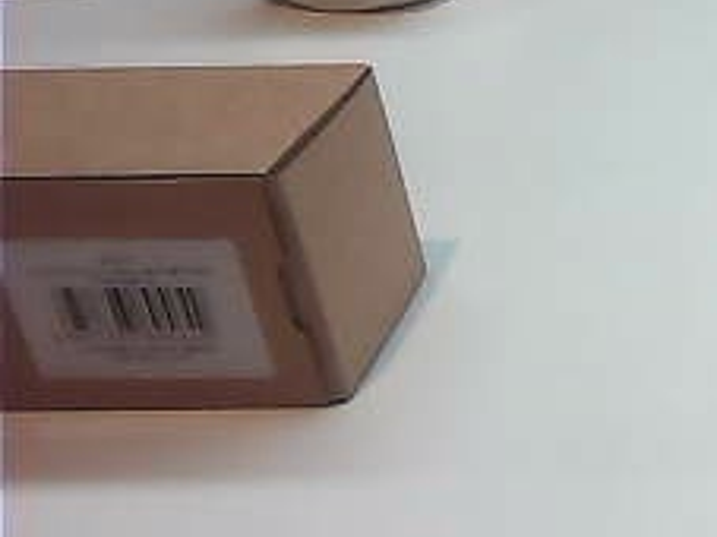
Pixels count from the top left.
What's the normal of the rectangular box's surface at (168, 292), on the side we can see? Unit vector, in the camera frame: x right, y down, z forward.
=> (-0.36, 0.50, -0.79)
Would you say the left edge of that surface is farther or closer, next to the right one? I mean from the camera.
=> farther
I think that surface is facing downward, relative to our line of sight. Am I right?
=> yes
